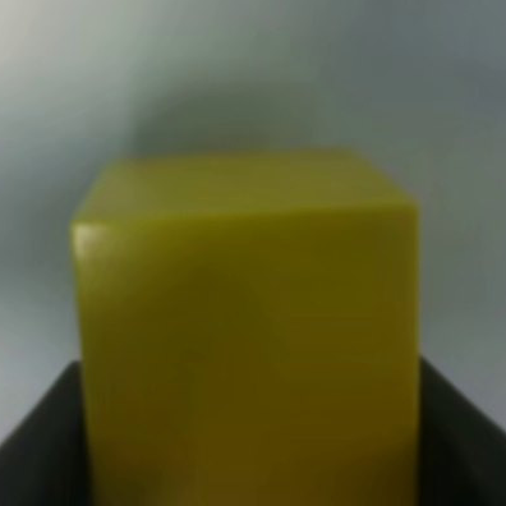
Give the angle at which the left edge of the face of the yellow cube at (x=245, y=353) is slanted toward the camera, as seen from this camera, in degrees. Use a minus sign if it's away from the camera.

5

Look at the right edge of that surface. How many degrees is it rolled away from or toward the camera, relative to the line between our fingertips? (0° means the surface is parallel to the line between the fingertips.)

0 degrees

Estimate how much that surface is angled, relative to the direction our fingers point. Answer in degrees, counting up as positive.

6

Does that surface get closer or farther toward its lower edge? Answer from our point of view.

Farther

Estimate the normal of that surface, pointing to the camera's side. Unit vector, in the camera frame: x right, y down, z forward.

x=0.09, y=0.35, z=-0.93

